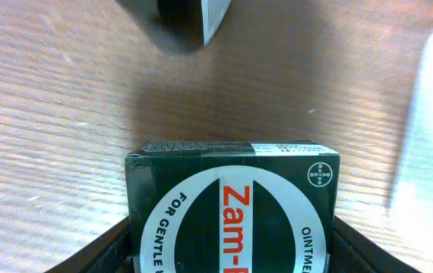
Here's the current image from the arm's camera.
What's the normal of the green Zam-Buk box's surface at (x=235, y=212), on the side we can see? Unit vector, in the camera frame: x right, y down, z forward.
x=0.01, y=0.13, z=-0.99
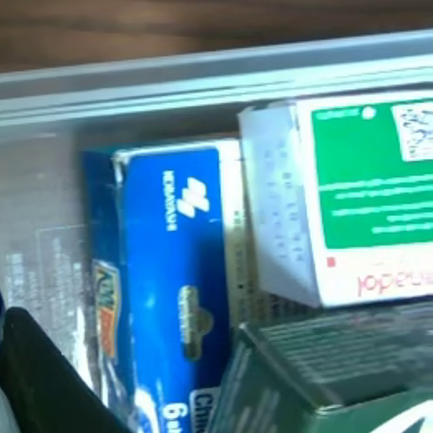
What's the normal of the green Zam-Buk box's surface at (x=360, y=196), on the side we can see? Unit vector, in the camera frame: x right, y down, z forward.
x=0.40, y=0.08, z=-0.91
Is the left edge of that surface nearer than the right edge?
yes
